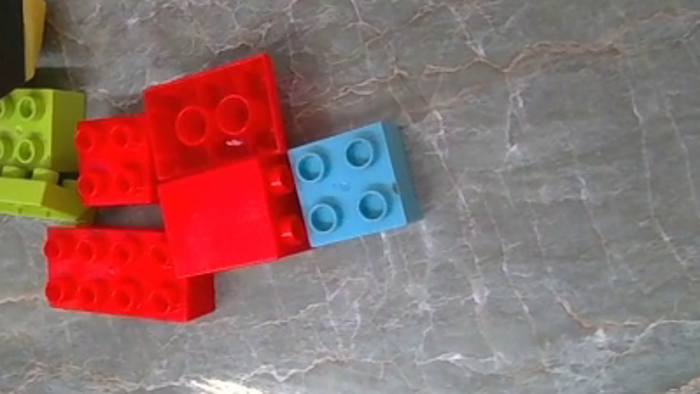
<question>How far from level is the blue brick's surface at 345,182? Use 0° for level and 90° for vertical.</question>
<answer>1°</answer>
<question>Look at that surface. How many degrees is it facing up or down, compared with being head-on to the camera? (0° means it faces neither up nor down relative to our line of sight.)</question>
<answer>0°</answer>
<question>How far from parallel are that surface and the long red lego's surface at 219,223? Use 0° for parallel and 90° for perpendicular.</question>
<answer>1°</answer>
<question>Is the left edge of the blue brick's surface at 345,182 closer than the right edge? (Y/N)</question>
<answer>N</answer>
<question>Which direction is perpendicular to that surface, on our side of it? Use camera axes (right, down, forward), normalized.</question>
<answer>(-0.31, 0.03, -0.95)</answer>
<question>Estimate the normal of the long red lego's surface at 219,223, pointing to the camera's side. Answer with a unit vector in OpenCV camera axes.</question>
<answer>(-0.32, 0.04, -0.95)</answer>
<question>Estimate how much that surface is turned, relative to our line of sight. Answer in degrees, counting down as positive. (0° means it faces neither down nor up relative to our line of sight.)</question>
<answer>5</answer>
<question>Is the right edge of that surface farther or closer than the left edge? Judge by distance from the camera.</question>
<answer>closer</answer>
